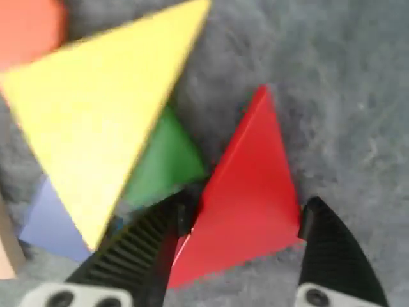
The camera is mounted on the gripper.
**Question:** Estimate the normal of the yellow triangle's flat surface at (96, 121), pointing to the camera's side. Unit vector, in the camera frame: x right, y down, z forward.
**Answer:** [0.00, 0.39, -0.92]

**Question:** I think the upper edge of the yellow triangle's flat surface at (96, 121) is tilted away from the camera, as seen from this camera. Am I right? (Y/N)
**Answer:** N

